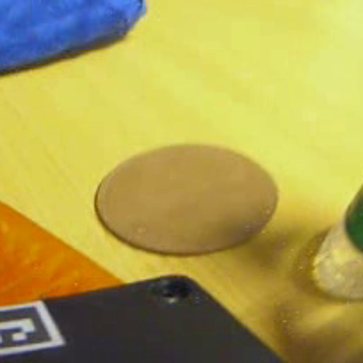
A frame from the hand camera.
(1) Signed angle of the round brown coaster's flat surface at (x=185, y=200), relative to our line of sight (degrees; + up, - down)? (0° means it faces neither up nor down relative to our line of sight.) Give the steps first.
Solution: Normal (right, down, forward): x=0.15, y=-0.73, z=-0.67
Result: 45
